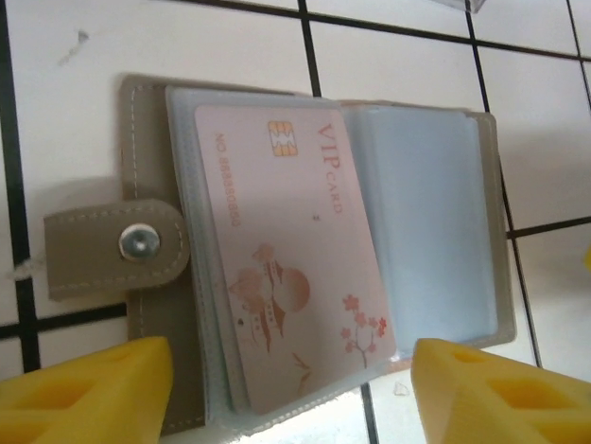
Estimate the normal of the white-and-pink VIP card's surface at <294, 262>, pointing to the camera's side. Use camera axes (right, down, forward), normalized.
(0.48, -0.21, -0.85)
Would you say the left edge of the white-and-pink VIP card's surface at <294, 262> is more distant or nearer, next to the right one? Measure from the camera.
Nearer
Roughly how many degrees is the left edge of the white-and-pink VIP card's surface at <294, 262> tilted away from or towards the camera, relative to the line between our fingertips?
28° towards the camera
